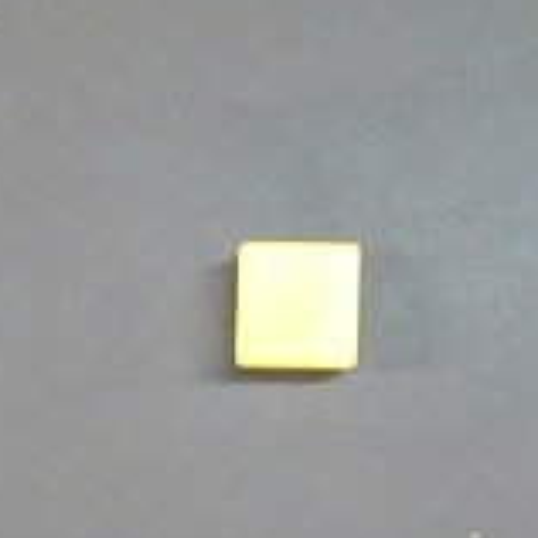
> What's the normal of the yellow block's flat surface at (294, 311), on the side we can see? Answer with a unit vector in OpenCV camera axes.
(-0.02, -0.07, -1.00)
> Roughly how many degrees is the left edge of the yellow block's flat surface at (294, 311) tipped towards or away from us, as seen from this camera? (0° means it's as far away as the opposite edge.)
0°.
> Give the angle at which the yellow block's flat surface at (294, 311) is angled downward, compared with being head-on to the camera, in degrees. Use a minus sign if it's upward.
-2
